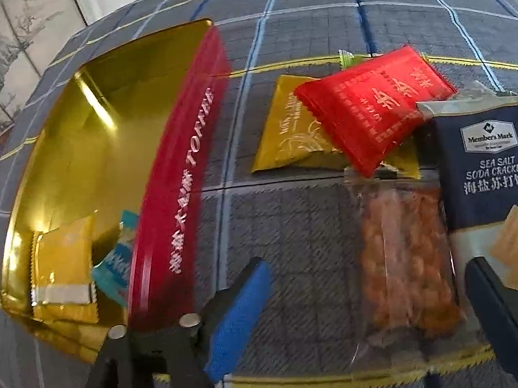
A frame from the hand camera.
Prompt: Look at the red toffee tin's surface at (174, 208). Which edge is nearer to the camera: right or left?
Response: left

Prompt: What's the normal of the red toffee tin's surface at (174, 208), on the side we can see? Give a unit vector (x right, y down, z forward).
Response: [0.96, -0.07, -0.27]

